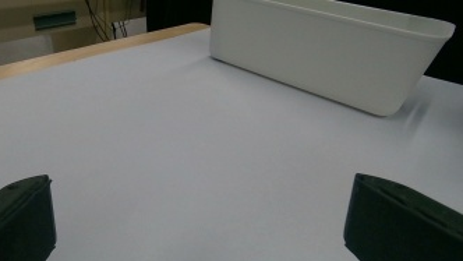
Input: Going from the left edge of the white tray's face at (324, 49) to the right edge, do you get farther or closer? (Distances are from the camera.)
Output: Closer
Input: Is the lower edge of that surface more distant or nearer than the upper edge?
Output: More distant
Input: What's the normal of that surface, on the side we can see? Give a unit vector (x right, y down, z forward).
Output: [-0.53, 0.41, -0.75]
